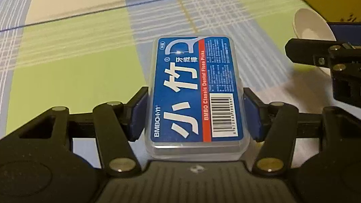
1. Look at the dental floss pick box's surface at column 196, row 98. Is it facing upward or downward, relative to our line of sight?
Upward.
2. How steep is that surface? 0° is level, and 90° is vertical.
3 deg.
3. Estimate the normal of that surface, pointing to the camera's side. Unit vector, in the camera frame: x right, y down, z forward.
(-0.04, -0.50, -0.87)
